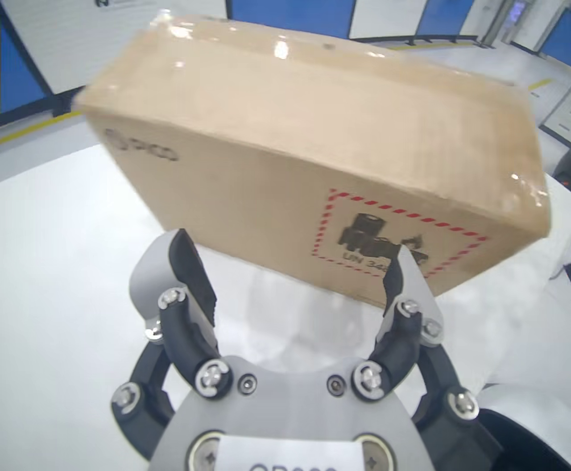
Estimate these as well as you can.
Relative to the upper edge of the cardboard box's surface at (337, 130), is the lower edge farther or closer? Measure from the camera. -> Closer.
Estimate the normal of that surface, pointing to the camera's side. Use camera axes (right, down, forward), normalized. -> [-0.01, -0.36, -0.93]
